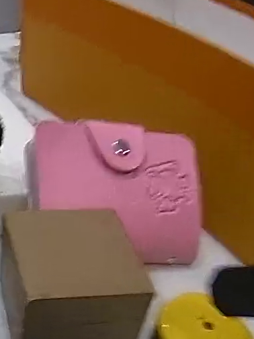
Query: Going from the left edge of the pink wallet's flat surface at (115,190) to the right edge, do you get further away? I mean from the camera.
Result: Yep
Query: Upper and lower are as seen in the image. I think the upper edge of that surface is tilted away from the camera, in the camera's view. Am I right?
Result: Yep
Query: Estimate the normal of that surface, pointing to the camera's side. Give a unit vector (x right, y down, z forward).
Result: (0.45, -0.27, -0.85)
